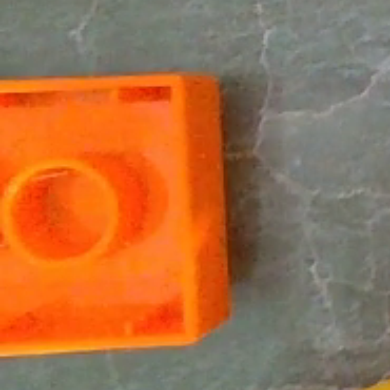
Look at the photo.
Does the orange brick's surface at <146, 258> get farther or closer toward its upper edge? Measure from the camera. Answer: Closer.
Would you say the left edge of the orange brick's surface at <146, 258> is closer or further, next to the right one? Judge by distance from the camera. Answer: Further.
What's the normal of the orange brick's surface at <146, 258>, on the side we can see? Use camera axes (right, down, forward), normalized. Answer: (-0.43, 0.12, -0.89)
